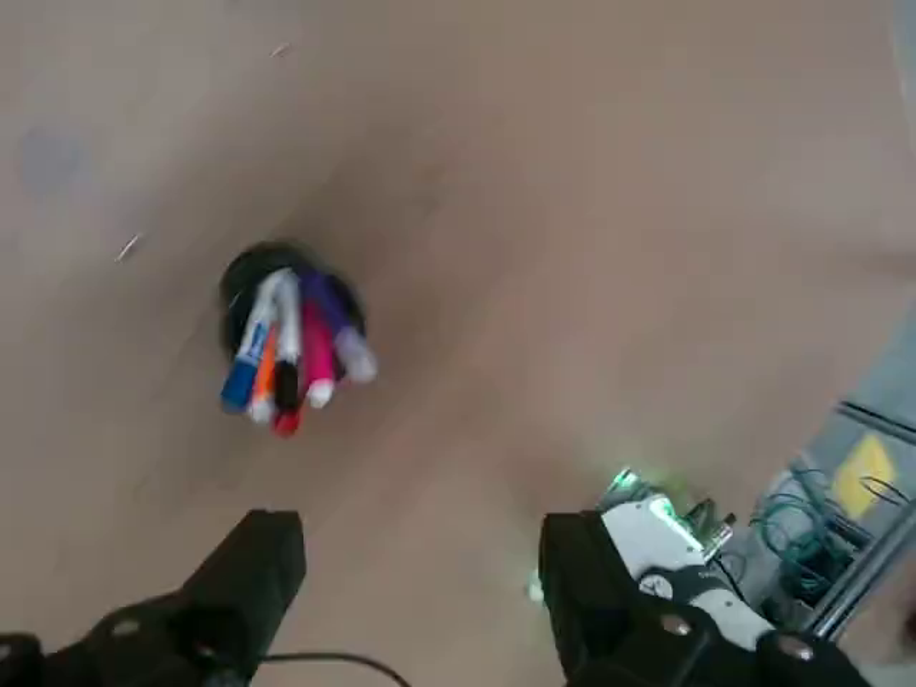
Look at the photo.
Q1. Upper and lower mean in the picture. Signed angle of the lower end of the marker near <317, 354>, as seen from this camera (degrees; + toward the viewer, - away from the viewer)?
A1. 48

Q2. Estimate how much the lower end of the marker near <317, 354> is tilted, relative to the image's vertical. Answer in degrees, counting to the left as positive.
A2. -6

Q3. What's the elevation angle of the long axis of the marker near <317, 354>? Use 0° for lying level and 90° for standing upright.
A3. 67 deg

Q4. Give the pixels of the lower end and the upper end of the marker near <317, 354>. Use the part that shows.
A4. <323, 407> and <312, 302>

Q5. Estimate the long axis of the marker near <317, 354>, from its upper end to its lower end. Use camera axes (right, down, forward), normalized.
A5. [0.25, 0.65, -0.72]

